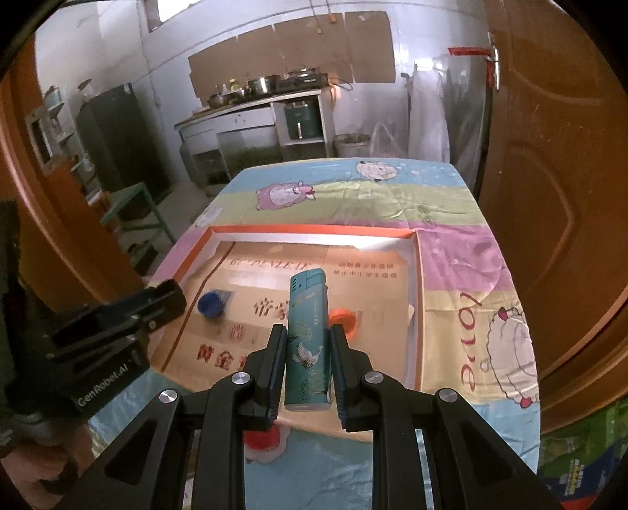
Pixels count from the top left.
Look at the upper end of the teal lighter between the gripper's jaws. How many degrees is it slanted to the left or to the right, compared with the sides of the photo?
0°
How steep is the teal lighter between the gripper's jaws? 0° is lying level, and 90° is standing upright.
1°
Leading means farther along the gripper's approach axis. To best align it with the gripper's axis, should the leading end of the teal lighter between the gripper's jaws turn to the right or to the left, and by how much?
0°
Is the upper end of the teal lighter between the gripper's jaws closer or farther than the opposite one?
Farther
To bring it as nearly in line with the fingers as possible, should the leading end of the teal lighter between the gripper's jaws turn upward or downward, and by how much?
Turn it 30° down
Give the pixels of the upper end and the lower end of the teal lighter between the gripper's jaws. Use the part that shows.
<308, 268> and <307, 410>
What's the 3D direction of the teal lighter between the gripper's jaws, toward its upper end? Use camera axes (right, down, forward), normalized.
(-0.01, -0.67, 0.74)
